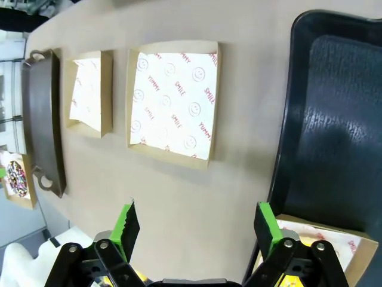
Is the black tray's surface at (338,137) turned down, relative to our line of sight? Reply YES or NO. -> YES
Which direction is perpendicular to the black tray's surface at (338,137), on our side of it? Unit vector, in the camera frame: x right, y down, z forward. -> [-0.50, 0.19, -0.85]
